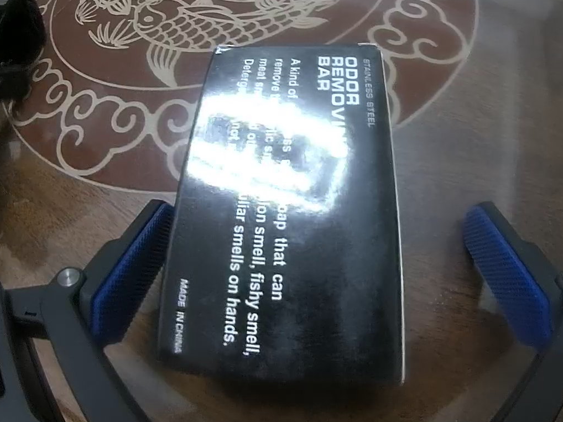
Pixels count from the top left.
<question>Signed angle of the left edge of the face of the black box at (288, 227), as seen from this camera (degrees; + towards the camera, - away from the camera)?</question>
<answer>-4</answer>
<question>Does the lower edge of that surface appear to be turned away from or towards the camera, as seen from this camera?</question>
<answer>towards the camera</answer>
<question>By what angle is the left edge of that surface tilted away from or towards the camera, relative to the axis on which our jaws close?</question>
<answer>0°</answer>
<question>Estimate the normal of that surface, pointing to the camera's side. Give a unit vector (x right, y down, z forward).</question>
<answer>(-0.09, -0.28, -0.95)</answer>
